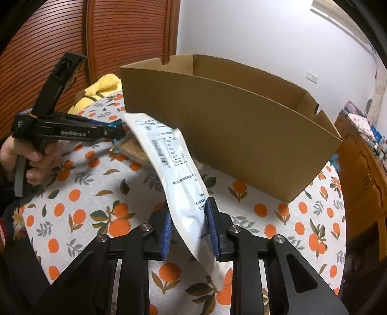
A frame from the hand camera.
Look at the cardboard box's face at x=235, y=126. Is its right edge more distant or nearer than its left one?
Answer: nearer
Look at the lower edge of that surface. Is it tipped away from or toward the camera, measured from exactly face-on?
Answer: away
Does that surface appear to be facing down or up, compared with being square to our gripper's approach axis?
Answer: down
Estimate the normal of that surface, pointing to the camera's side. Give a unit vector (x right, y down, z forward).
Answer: x=-0.48, y=0.62, z=-0.62
